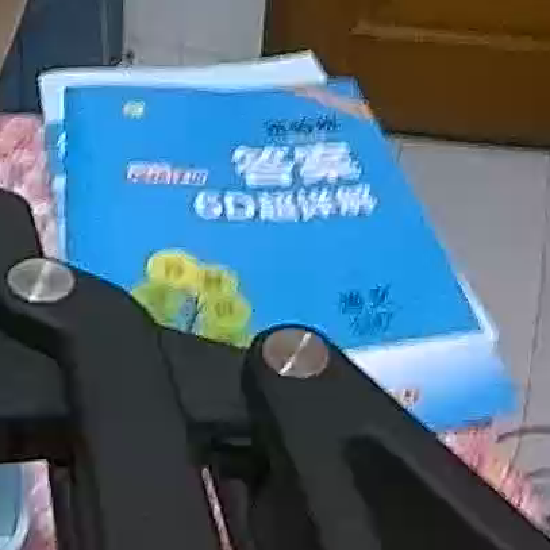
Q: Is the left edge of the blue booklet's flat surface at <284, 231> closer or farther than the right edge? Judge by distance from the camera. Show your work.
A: Normal (right, down, forward): [0.20, -0.73, -0.65]
Result: closer
